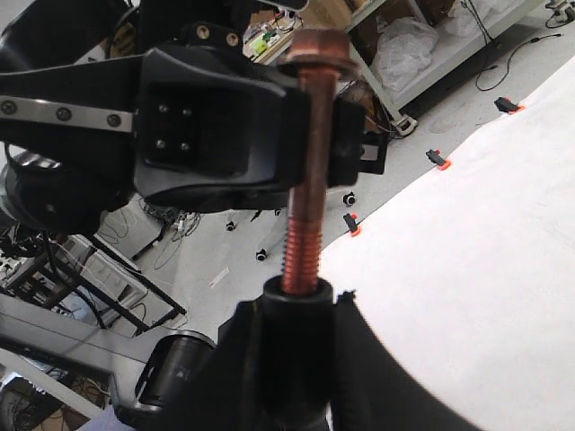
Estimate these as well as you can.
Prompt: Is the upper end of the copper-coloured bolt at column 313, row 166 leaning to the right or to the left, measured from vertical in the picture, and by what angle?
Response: to the right by 6°

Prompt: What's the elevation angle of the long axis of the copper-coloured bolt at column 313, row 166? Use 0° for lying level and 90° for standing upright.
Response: 41°

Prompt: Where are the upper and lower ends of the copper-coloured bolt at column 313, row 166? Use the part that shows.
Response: column 328, row 29 and column 299, row 296

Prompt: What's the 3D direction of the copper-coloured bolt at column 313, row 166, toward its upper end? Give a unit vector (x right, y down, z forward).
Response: [0.10, -0.98, -0.14]

